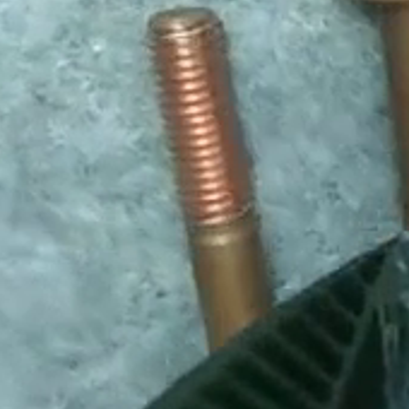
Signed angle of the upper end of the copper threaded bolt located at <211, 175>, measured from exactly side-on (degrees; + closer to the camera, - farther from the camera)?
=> 19
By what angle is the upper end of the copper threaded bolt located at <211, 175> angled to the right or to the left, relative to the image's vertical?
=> 11 deg left.
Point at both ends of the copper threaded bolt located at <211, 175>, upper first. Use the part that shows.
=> <178, 8> and <244, 343>
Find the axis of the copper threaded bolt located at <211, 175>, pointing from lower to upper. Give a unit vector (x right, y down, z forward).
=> (-0.19, -0.92, -0.34)
